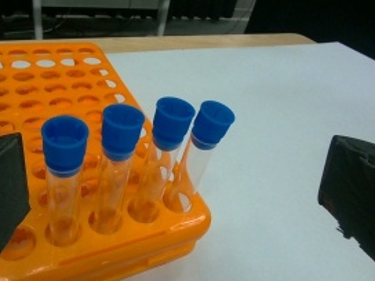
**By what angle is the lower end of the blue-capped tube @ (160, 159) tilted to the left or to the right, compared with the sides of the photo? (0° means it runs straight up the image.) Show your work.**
Ends: lower (140, 222); upper (180, 99)
Result: left by 18 degrees

